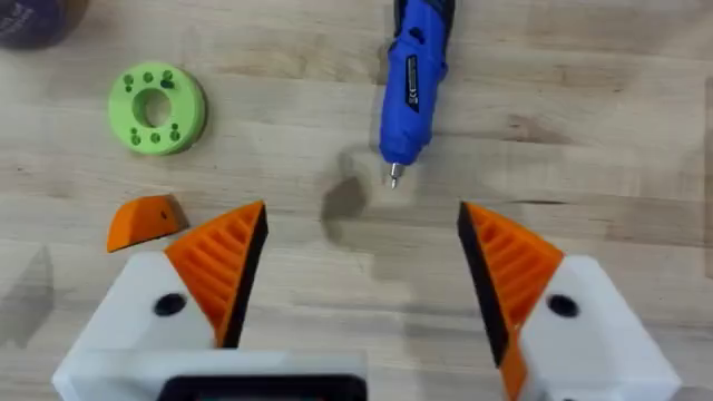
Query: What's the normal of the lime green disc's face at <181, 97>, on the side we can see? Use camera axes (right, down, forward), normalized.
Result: (-0.04, 0.07, -1.00)
